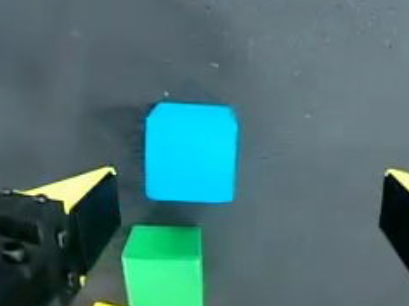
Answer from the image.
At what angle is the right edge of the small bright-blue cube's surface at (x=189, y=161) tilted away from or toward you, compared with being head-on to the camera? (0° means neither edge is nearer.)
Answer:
2 degrees toward
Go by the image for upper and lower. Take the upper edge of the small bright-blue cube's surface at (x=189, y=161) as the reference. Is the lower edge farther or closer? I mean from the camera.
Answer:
farther
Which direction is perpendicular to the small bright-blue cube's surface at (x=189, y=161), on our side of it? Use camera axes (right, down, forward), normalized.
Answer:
(0.01, 0.27, -0.96)
